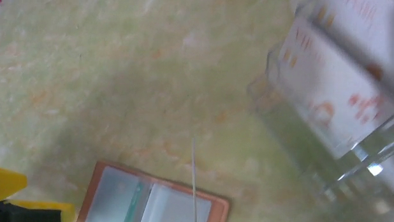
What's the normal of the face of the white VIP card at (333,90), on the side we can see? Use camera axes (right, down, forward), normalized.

(-0.88, 0.29, -0.37)

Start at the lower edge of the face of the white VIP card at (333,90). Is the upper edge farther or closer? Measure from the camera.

closer

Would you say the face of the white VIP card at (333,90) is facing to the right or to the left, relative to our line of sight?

left

